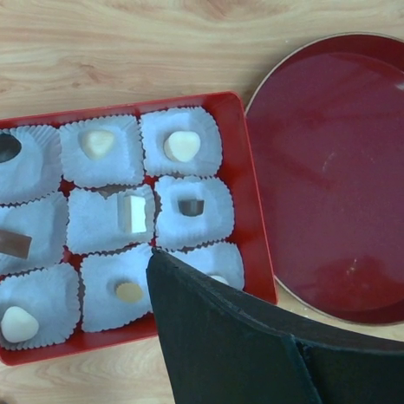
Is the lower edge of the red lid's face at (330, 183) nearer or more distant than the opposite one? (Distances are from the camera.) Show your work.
Normal (right, down, forward): [0.48, -0.08, -0.87]
Result: nearer
